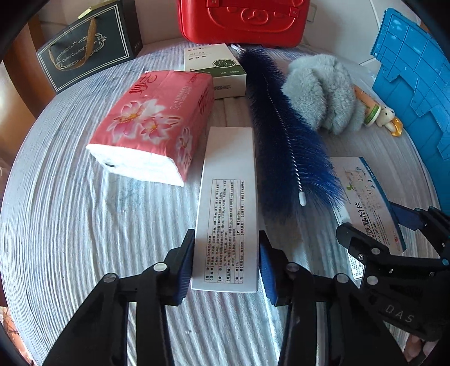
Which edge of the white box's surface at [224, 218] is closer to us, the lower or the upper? The lower edge
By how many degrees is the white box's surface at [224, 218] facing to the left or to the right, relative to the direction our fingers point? 5° to the left
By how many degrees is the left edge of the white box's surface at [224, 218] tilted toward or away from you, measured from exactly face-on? 3° away from me
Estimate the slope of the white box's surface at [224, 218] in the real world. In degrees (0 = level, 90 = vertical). 6°
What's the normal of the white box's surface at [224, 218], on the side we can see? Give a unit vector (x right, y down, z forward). (-0.05, -0.50, -0.86)
